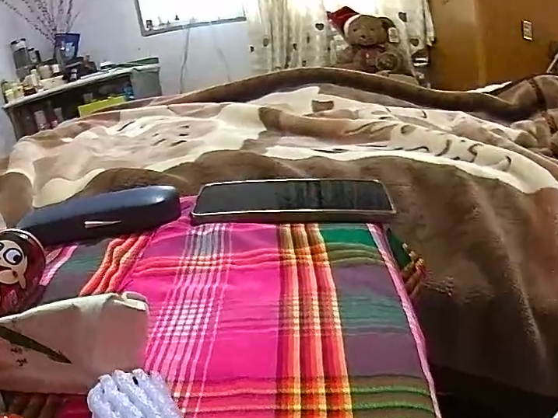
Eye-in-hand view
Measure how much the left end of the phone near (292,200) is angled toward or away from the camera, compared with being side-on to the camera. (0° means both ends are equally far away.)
2 degrees away from the camera.
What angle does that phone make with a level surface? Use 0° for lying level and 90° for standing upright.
1 degree.
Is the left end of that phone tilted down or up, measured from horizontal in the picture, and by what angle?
0 degrees.
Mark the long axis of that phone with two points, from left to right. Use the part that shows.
(189,205) and (395,204)
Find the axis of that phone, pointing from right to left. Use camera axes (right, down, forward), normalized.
x=-1.00, y=0.04, z=0.07
